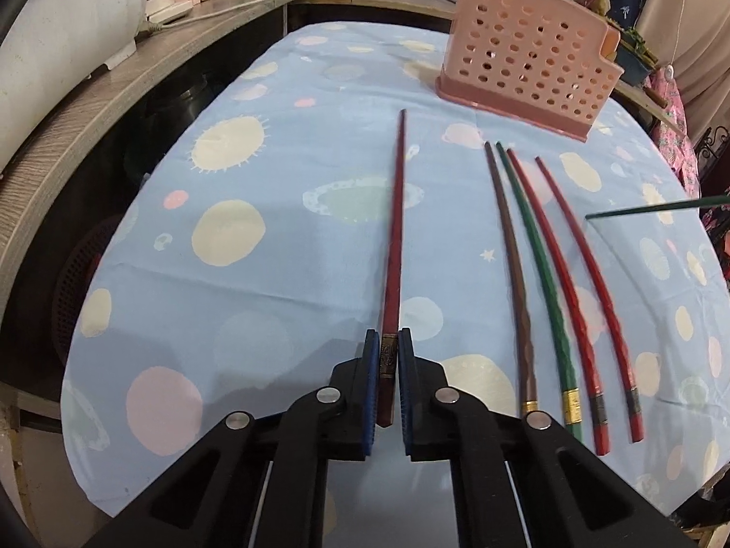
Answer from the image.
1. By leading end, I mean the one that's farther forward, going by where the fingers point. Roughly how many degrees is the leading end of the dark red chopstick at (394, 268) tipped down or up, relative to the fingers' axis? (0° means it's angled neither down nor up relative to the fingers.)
41° up
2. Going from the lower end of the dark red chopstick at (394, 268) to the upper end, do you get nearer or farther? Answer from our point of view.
Farther
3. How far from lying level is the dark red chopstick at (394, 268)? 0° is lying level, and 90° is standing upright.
2°
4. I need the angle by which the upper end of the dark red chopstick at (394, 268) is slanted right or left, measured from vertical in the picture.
3° right
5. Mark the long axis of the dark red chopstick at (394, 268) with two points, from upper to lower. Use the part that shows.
(403, 109) and (383, 427)
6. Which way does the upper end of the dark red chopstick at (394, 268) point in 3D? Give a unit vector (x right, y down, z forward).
x=0.10, y=-0.86, z=0.50
